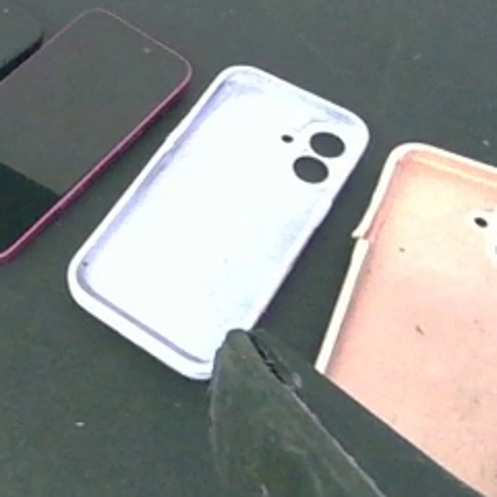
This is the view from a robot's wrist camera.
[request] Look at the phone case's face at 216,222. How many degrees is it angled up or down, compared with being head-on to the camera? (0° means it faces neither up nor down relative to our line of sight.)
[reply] 29 degrees up
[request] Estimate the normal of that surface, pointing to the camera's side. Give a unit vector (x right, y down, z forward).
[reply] [0.15, -0.45, -0.88]
